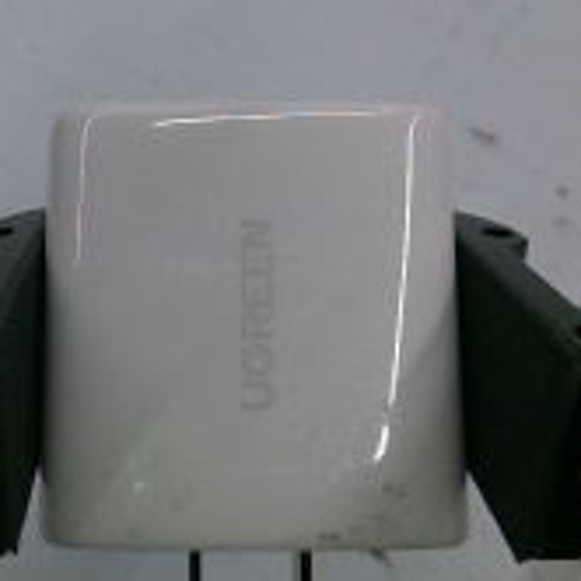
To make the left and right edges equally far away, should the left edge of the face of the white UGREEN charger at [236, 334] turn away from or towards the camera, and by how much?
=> turn it 2 deg away from the camera
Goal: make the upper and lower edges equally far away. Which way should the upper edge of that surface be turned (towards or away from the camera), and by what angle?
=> turn it 4 deg towards the camera
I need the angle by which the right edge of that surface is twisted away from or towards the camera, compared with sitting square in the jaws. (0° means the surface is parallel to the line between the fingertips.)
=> 3 deg towards the camera
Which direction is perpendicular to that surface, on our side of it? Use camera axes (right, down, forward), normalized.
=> (0.11, -0.13, -0.99)
